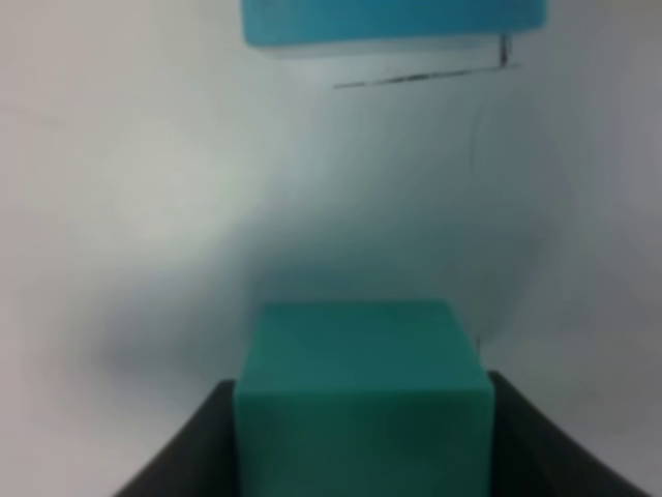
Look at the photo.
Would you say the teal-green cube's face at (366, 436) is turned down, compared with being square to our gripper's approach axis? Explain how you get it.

Normal (right, down, forward): x=0.03, y=0.21, z=-0.98
Fingers: x=-0.03, y=-0.38, z=0.92
Result: Nope

